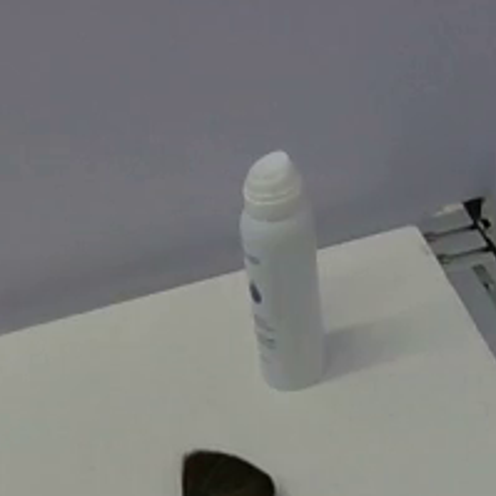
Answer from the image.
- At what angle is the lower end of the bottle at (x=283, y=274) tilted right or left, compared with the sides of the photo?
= 5 degrees right.
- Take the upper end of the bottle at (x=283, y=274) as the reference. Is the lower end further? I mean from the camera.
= Yes.
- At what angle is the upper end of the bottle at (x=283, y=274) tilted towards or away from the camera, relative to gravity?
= 2 degrees away.
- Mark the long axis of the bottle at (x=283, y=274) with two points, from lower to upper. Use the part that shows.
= (x=293, y=388) and (x=272, y=153)
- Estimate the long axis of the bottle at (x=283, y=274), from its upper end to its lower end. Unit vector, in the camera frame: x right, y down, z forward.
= (0.11, 0.83, 0.55)
